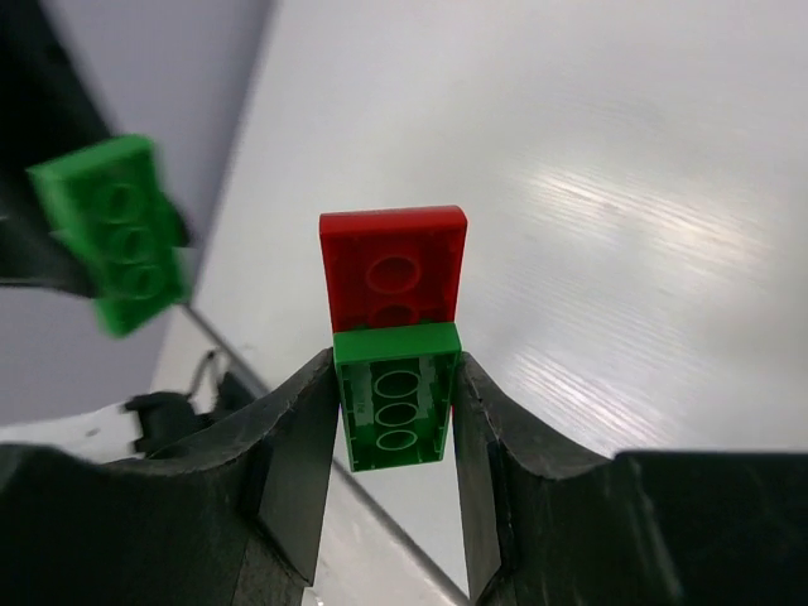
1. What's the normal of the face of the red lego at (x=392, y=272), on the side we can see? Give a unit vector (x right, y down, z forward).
(0.17, 0.65, -0.74)
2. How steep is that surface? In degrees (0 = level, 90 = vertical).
68°
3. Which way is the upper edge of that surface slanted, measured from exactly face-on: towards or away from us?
towards
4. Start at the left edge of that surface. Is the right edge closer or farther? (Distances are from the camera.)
farther
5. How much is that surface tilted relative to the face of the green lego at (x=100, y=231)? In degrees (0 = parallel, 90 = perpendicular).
37°
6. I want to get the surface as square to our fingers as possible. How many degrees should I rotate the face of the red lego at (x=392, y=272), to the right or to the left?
turn it 11° left
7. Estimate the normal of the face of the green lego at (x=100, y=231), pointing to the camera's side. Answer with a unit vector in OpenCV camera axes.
(0.73, 0.48, -0.49)
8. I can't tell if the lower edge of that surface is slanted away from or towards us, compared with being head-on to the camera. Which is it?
away
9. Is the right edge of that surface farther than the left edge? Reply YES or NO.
YES
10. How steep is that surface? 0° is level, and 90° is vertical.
79°
